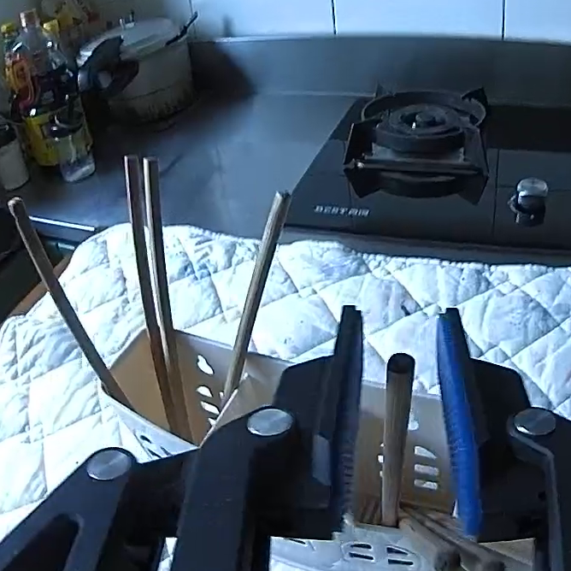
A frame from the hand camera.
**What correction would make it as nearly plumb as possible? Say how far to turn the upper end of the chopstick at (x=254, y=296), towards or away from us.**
Turn it towards us by 5°

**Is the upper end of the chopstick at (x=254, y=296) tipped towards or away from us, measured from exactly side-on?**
Towards

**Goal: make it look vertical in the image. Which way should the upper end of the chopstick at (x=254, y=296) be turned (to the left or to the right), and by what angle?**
Turn it left by 15°

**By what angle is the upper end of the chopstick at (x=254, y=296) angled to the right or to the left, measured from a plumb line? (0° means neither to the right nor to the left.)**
Right by 26°

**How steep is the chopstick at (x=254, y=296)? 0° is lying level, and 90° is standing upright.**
63°

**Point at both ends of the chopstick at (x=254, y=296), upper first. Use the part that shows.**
(x=284, y=190) and (x=227, y=402)

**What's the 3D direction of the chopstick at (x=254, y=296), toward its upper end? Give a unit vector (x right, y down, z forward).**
[0.26, -0.84, -0.48]

